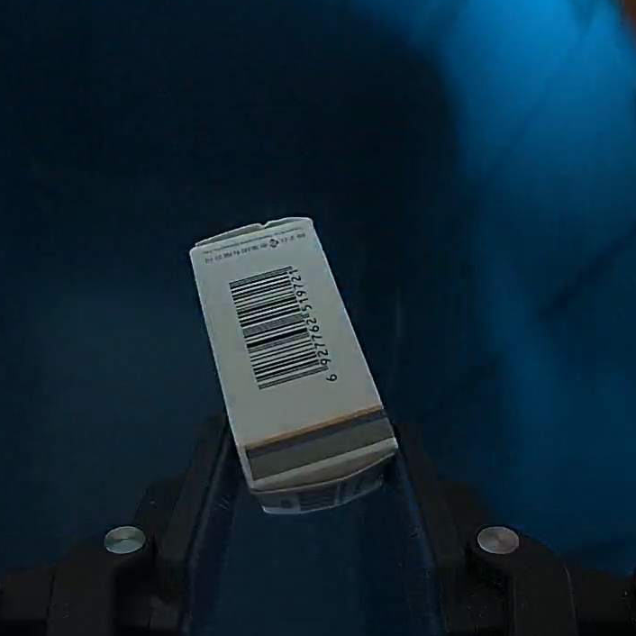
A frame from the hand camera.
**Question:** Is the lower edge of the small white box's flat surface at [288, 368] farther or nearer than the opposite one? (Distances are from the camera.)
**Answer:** nearer

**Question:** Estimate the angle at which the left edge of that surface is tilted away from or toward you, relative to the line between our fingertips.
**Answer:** 0°

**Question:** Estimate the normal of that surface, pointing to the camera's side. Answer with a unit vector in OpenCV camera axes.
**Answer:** [0.02, -0.48, -0.88]

